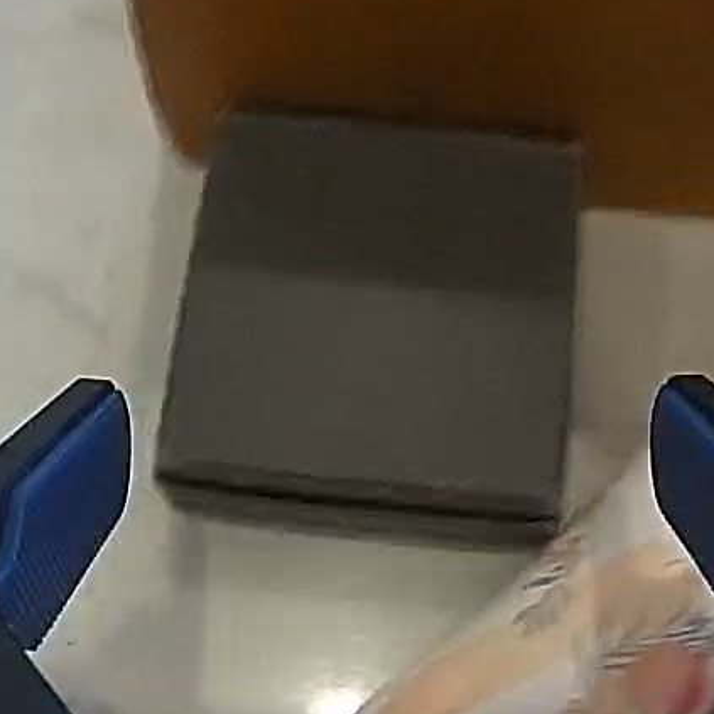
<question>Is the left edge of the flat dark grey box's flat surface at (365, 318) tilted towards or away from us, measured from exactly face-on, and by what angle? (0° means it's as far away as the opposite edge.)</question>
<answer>0°</answer>
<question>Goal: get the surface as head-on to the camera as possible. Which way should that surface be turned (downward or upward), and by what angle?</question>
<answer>turn it down by 19°</answer>
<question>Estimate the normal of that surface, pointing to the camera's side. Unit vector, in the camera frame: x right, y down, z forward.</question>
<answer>(-0.01, -0.30, -0.95)</answer>
